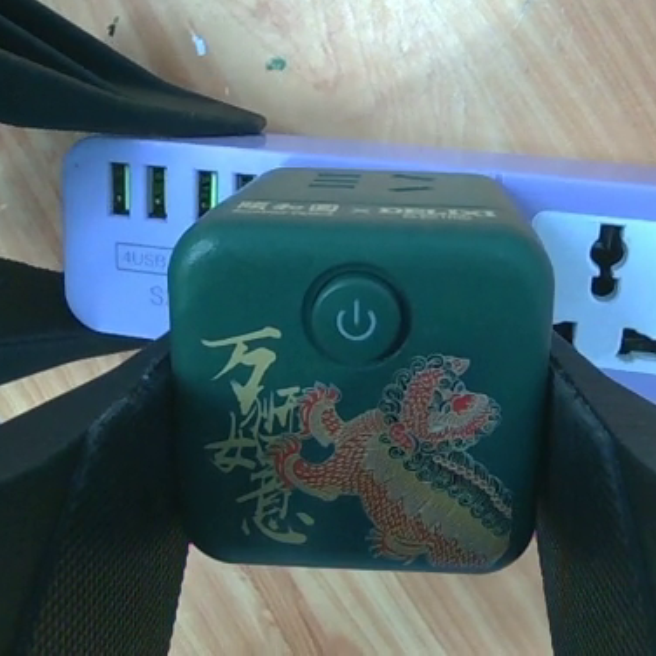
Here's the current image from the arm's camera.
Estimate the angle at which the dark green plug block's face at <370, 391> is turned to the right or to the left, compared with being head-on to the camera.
Left by 4°.
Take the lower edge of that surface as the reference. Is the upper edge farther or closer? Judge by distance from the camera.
Closer.
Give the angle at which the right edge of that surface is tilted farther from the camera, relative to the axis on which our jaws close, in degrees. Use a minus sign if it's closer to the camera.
-2
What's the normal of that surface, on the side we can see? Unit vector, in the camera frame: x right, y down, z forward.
(-0.12, 0.24, -0.96)
